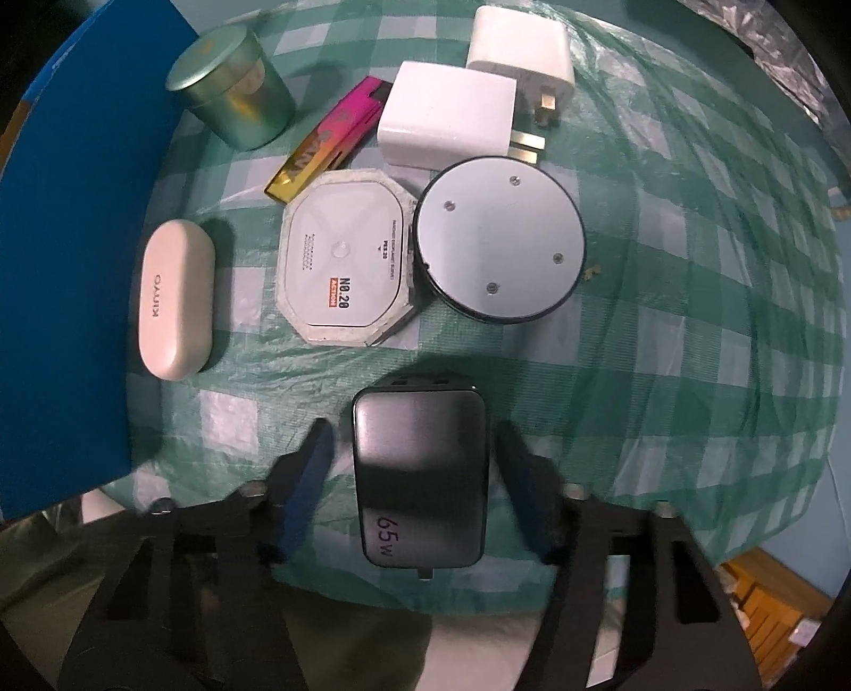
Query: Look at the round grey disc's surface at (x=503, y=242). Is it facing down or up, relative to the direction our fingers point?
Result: up
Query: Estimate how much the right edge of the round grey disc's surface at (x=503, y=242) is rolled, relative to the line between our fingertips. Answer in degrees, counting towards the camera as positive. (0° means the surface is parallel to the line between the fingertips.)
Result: 3
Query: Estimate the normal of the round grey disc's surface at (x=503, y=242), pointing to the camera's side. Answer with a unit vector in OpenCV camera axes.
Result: x=-0.02, y=0.01, z=-1.00
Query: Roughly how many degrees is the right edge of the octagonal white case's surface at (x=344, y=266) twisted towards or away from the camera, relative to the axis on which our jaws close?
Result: 3 degrees towards
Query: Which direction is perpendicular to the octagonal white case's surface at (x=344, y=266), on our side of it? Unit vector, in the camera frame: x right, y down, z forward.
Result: x=-0.01, y=0.02, z=-1.00
